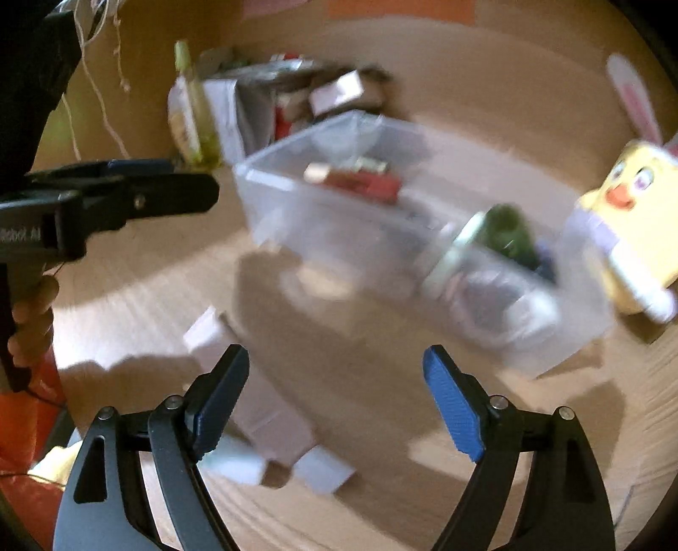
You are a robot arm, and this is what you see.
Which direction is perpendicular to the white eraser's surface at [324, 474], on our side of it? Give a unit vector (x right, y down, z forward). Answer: (0.04, -0.62, -0.78)
